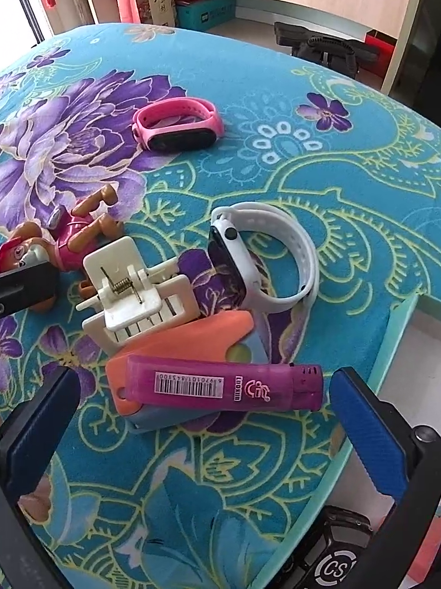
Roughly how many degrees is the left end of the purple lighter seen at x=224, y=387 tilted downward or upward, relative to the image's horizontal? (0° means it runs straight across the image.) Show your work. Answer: Ends: left x=125, y=377; right x=323, y=389
Result: Up by 3 degrees
